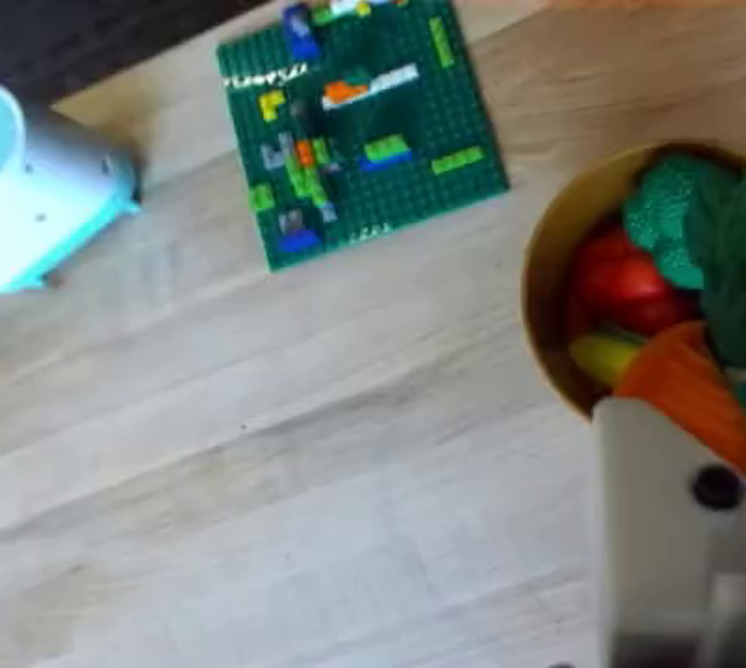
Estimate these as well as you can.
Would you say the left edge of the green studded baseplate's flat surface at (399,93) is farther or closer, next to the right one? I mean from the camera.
Farther
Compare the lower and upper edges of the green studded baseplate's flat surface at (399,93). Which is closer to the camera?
The lower edge
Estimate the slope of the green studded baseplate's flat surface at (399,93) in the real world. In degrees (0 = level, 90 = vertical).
2°
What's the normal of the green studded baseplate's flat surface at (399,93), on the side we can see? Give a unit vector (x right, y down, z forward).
(-0.42, -0.14, -0.90)
